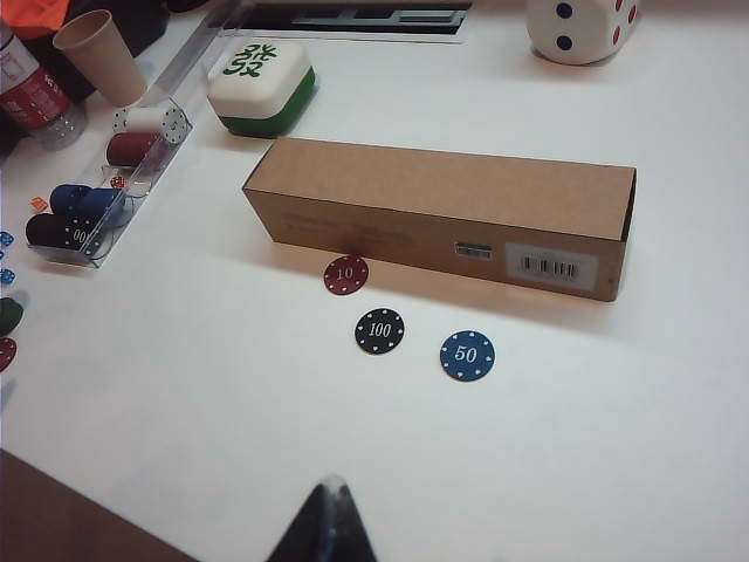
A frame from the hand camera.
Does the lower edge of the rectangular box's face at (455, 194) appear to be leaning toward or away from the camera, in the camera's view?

Toward.

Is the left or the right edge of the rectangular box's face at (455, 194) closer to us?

Right.

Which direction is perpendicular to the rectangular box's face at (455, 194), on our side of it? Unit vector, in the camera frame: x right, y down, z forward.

[-0.25, -0.55, -0.80]

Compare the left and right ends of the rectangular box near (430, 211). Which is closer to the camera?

Right.

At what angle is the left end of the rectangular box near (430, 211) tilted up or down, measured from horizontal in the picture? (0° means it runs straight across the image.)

Up by 9°.

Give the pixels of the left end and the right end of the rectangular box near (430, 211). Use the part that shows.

(244, 181) and (627, 242)

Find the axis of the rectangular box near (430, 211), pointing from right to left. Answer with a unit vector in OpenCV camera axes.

[-0.89, -0.20, 0.40]

